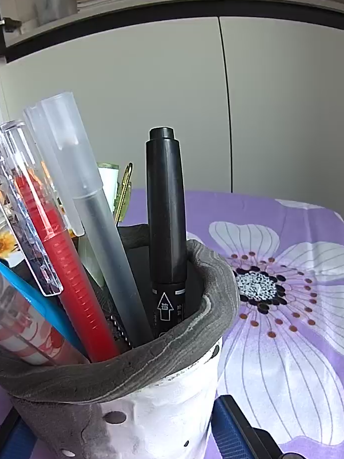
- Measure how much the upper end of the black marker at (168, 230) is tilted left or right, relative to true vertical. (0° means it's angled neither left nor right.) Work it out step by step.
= Ends: upper (162, 127); lower (170, 335)
Axis, lower to upper (right, down, forward): (-0.03, -1.00, -0.05)
Up: (-0.05, -0.90, -0.43)
Result: 2° right
